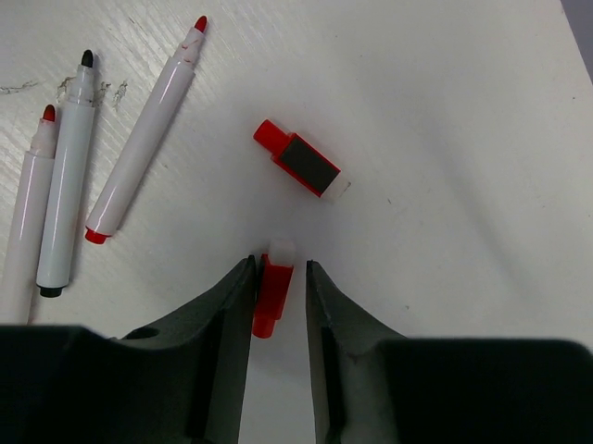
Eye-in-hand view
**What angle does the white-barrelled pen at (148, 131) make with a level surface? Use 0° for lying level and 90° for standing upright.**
1°.

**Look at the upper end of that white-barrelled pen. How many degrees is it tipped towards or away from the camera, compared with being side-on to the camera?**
6° towards the camera.

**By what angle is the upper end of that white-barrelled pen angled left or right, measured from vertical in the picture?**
27° right.

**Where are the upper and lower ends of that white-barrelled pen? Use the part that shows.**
(206, 17) and (92, 242)

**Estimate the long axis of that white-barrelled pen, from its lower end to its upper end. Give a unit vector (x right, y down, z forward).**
[0.50, -0.86, -0.12]

